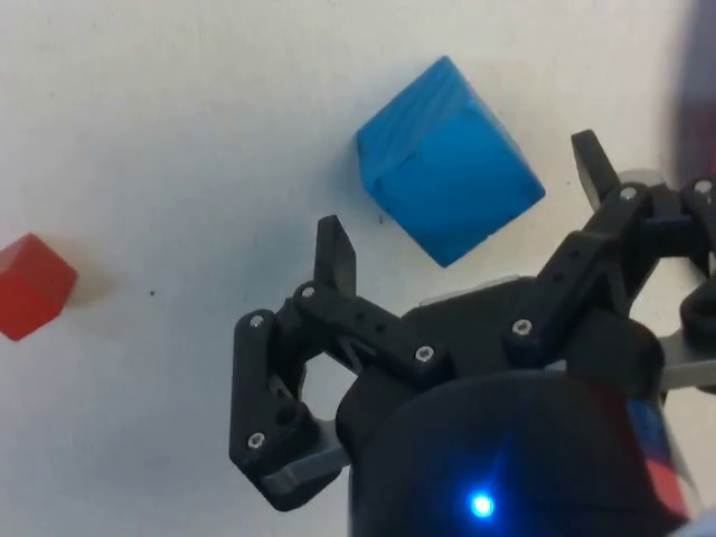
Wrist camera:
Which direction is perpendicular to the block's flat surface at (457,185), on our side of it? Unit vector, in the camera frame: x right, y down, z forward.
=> x=0.02, y=0.65, z=-0.76
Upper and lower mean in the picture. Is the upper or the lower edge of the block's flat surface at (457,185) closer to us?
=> Upper
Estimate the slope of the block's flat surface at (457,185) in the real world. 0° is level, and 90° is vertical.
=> 6 deg
